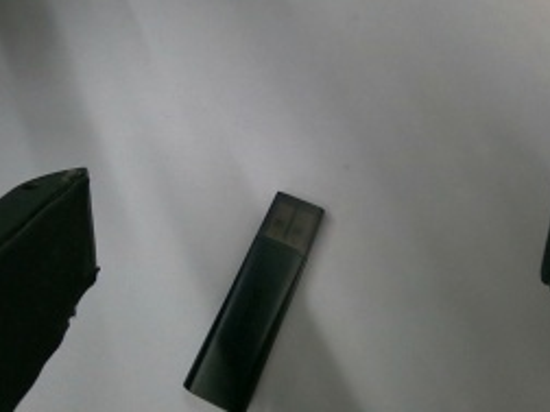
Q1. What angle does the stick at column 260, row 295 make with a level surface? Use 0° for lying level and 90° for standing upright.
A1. 2 degrees

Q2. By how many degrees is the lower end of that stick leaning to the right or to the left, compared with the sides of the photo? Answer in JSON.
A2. {"direction": "left", "degrees": 24}

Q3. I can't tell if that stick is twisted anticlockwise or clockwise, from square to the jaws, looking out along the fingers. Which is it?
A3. clockwise

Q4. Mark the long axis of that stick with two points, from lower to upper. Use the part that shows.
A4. column 212, row 403 and column 303, row 199

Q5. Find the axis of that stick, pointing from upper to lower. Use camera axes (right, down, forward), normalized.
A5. [-0.41, 0.87, -0.26]

